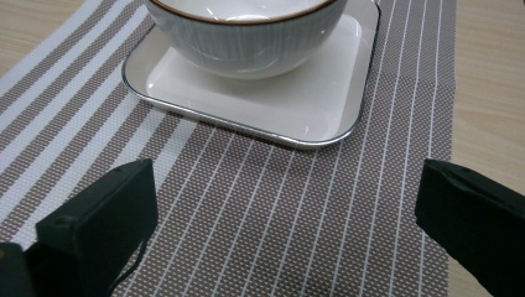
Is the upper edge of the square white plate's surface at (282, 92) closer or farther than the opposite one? Farther.
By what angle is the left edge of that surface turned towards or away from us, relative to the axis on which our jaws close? Away from us by 1°.
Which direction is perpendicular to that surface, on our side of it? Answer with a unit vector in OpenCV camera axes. x=-0.01, y=-0.49, z=-0.87
